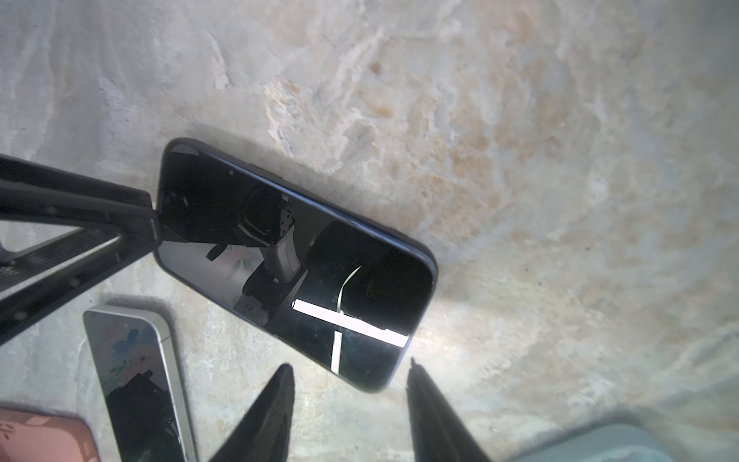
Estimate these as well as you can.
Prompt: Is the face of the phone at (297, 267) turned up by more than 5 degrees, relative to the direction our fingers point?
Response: yes

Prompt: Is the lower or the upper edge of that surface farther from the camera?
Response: the lower edge

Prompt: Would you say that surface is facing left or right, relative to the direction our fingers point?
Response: left

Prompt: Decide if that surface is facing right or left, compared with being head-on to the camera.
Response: left

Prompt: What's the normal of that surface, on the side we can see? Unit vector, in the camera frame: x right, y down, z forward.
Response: (-0.18, 0.21, -0.96)

